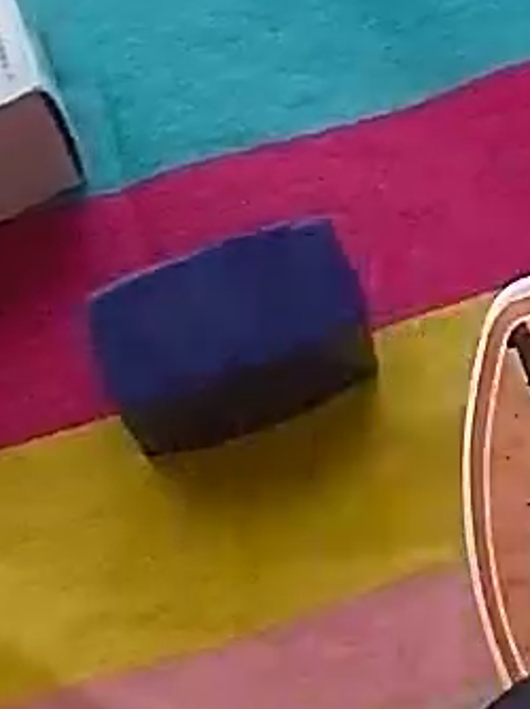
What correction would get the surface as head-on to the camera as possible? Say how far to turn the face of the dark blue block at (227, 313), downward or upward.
turn it down by 17°

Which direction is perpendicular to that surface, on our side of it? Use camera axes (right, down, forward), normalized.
[-0.11, -0.25, -0.96]

